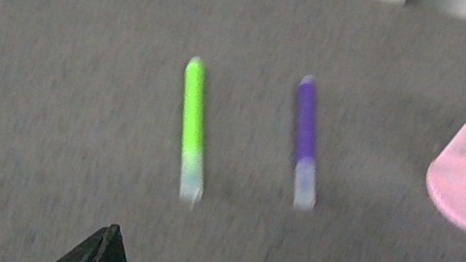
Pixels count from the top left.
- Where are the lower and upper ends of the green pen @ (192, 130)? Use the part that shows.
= (190, 202) and (194, 57)
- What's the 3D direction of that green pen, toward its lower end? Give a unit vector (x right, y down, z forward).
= (0.03, 0.76, -0.65)
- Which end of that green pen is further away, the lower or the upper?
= The upper end
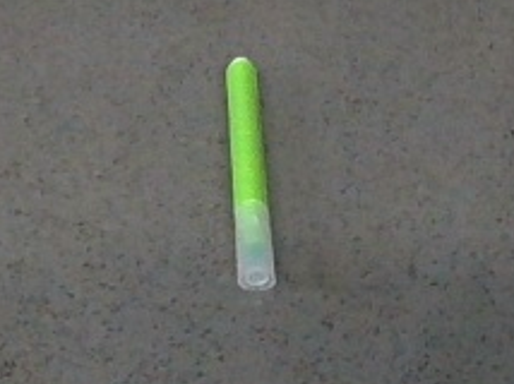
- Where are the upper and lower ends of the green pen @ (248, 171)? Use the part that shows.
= (240, 58) and (257, 289)
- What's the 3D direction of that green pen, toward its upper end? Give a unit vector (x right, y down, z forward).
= (-0.05, -0.75, 0.66)
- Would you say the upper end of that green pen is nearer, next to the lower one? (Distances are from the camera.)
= No
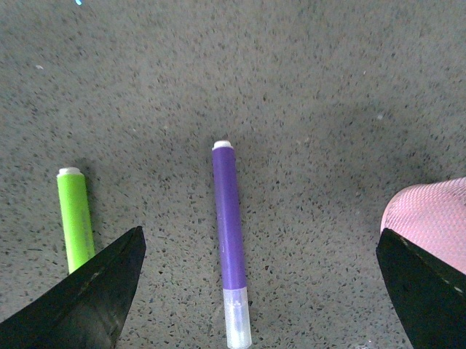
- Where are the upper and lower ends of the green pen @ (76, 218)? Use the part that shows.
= (69, 167) and (83, 270)
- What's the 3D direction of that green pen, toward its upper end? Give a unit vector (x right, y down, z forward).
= (-0.22, -0.96, 0.18)
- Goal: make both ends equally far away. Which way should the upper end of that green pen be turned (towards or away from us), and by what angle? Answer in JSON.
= {"turn": "towards", "degrees": 8}
